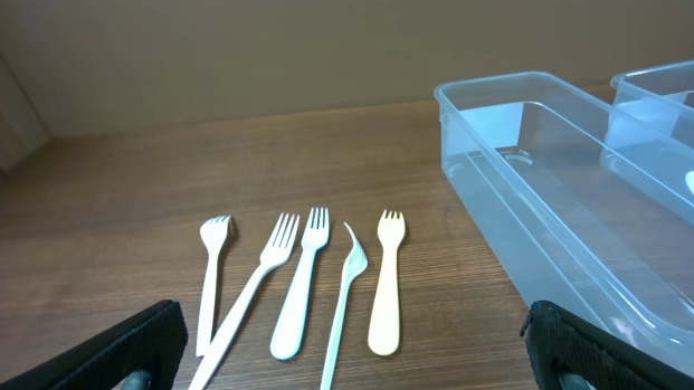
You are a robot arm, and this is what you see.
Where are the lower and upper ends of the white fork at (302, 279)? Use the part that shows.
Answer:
(280, 359) and (322, 207)
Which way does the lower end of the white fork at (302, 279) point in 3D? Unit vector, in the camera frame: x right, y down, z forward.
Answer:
(-0.12, 0.60, -0.79)
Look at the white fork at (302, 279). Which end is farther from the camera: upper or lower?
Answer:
the upper end
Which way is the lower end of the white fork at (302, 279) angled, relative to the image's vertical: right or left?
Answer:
left
